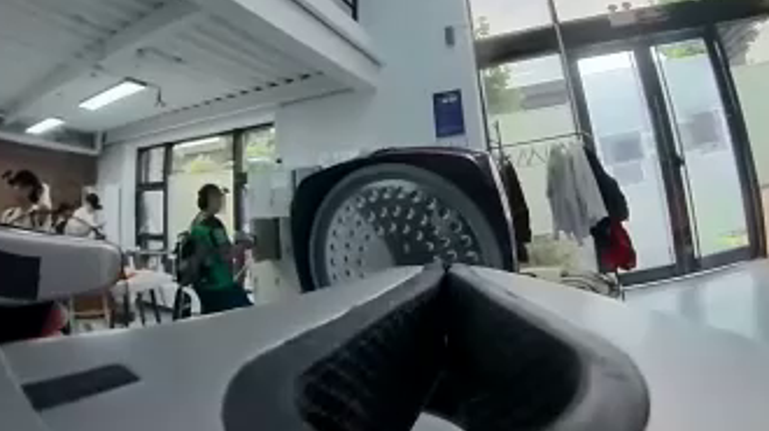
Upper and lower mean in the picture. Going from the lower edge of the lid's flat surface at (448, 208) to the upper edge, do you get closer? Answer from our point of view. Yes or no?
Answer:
yes
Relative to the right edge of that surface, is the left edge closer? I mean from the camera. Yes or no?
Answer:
no
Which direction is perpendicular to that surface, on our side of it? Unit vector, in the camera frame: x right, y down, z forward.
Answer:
(-0.51, 0.29, -0.81)
